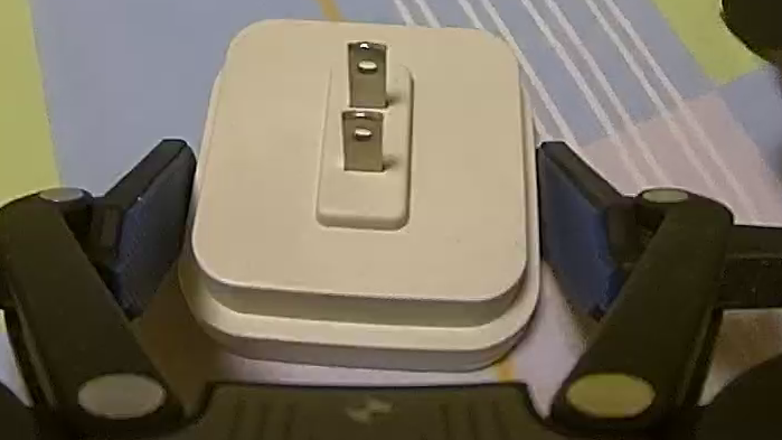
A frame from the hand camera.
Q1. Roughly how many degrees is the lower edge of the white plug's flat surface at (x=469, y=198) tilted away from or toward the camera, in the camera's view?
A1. Toward by 27°

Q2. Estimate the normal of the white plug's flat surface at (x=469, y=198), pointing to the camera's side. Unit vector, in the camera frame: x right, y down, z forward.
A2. [0.04, -0.43, -0.90]

